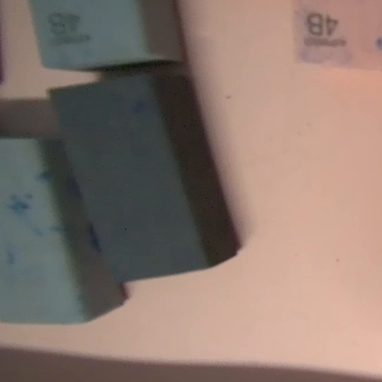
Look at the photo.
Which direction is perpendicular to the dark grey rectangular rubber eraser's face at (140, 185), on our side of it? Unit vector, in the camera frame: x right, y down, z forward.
x=-0.64, y=0.28, z=-0.72

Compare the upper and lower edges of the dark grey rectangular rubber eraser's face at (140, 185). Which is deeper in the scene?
Lower.

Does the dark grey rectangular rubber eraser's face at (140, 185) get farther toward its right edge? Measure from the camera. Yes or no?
No.

